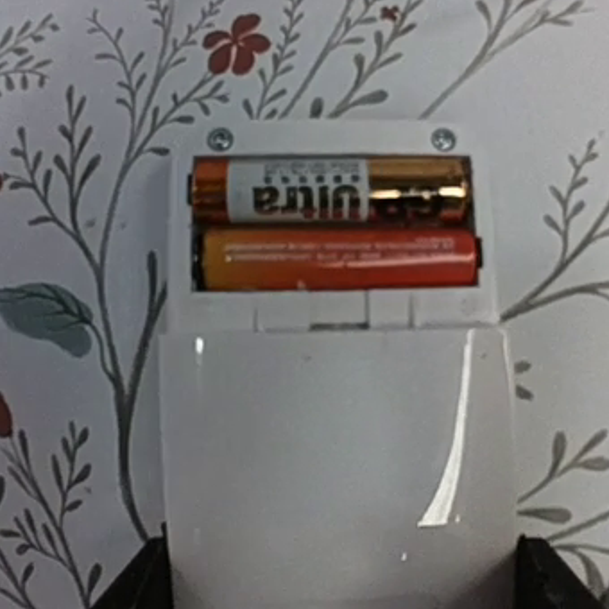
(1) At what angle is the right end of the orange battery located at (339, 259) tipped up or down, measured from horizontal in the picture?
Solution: 1° up
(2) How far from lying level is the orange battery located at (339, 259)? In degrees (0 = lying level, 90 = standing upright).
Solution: 7°
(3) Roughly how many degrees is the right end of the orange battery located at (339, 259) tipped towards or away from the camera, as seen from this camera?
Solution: 4° away from the camera
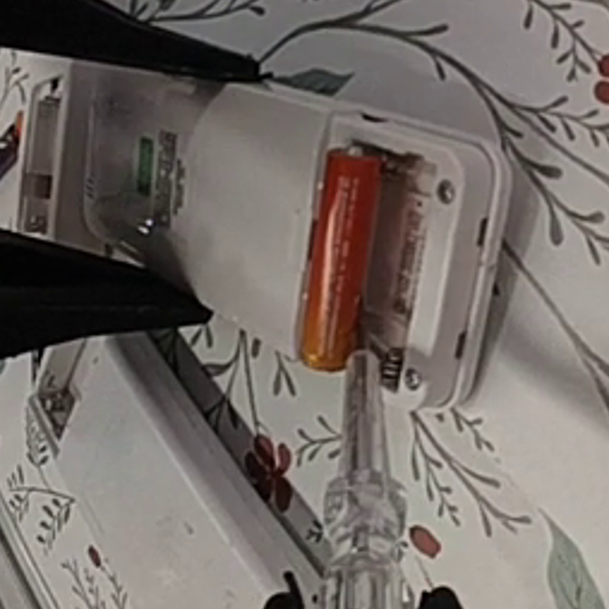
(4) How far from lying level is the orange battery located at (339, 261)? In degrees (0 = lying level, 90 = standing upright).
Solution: 11°
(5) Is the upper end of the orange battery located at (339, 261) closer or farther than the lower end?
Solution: closer
